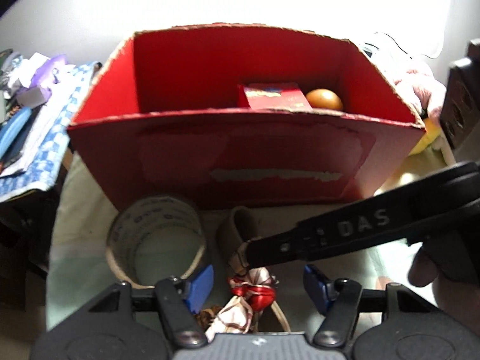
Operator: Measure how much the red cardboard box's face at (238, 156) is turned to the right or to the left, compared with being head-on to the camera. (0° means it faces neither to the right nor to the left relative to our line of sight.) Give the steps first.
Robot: Normal (right, down, forward): [0.09, 0.81, -0.59]
Result: 7 degrees right
